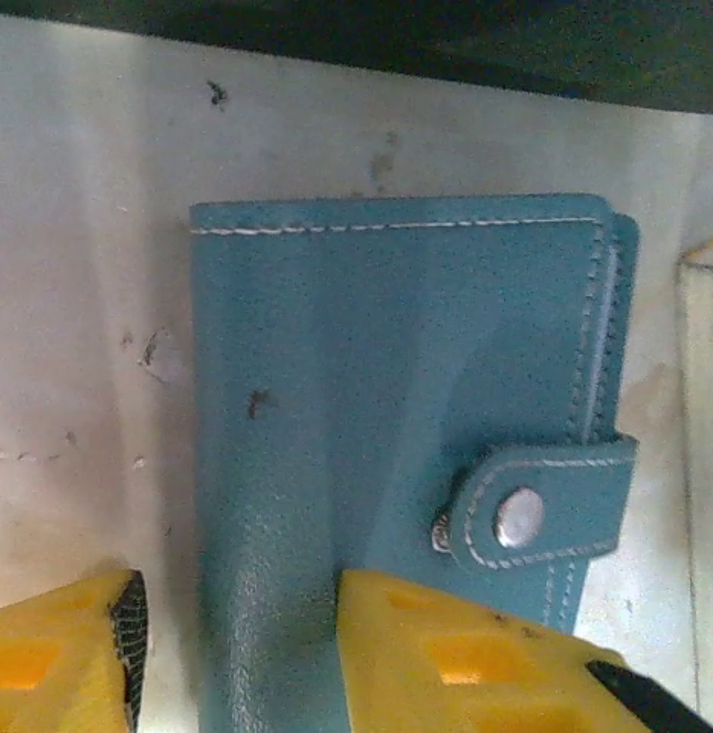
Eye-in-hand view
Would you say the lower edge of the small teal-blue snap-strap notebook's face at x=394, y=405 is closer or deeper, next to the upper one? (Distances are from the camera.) Deeper.
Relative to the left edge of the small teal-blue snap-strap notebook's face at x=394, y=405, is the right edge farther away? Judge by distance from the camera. Yes.
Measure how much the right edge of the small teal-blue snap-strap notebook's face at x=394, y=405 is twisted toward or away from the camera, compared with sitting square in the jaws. Away by 14°.
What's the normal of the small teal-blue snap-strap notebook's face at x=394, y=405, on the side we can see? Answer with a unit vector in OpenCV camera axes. (0.41, 0.24, -0.88)
